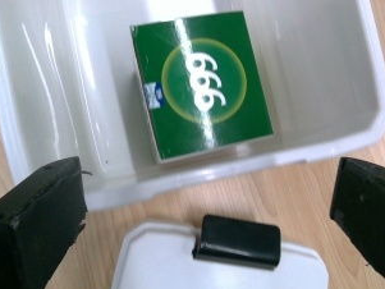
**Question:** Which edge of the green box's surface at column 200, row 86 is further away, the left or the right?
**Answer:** right

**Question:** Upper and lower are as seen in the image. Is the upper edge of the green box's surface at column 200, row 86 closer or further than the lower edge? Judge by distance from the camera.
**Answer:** further

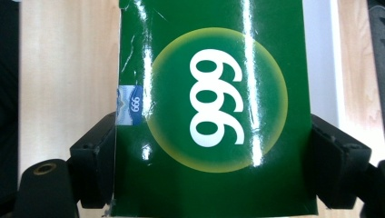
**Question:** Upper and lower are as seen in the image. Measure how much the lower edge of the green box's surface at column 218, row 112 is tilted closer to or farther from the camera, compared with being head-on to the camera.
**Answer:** 3 degrees closer

